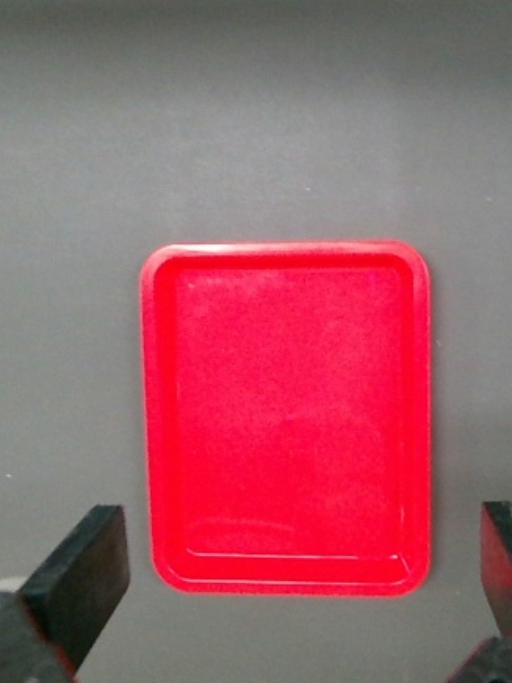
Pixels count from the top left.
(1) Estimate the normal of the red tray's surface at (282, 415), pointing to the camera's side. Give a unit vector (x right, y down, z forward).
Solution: (-0.20, 0.12, -0.97)
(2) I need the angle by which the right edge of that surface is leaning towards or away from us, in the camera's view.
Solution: Towards us by 9 degrees
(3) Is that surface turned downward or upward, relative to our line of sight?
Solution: Downward
